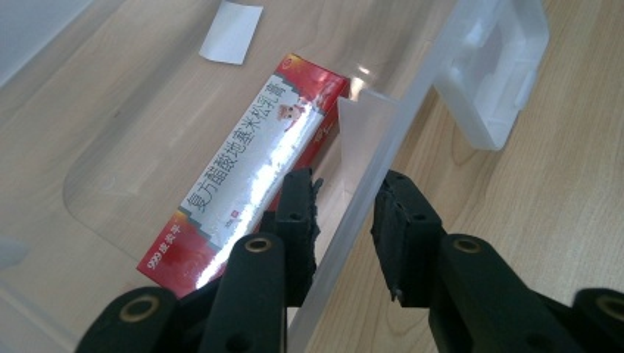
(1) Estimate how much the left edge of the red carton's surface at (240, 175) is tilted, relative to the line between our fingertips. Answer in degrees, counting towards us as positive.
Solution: -3
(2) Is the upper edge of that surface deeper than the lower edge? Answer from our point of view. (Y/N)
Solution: Y
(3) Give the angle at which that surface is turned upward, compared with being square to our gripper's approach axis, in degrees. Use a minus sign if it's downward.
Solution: 37
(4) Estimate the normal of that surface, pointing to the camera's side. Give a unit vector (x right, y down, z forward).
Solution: x=-0.04, y=-0.32, z=-0.95
